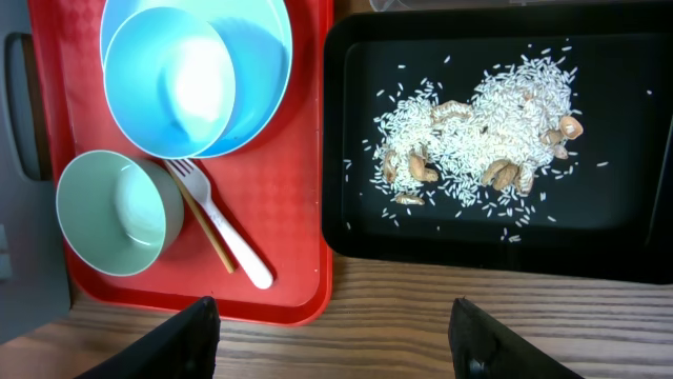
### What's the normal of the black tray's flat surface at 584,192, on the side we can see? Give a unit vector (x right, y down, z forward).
x=-0.19, y=0.18, z=-0.97

